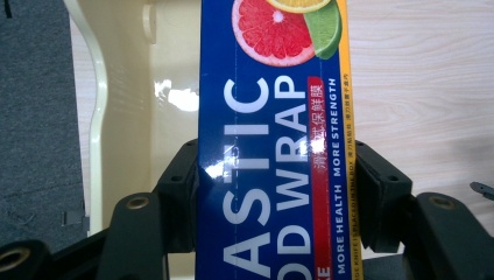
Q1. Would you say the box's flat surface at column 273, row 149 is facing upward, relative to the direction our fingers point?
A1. yep

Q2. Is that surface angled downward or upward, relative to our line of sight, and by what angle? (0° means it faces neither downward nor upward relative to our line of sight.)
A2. 6° up

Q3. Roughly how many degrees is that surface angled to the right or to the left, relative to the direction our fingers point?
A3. 1° right

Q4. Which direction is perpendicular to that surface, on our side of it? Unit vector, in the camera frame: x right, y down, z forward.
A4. (0.02, -0.14, -0.99)

